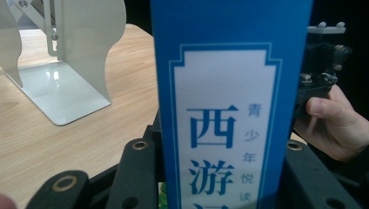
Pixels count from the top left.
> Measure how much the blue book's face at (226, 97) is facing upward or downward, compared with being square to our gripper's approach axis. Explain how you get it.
Normal (right, down, forward): (-0.06, 0.40, -0.92)
Fingers: (0.00, -0.30, 0.95)
Result: 6° downward
